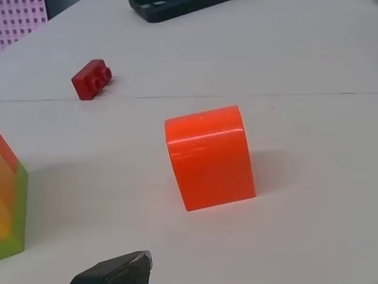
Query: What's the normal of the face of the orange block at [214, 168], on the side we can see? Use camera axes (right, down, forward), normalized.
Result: (0.00, 0.33, -0.94)
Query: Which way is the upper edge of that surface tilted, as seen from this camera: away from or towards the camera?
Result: Towards the camera
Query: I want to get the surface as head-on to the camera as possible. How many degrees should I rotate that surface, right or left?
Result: Turn it 3 degrees left
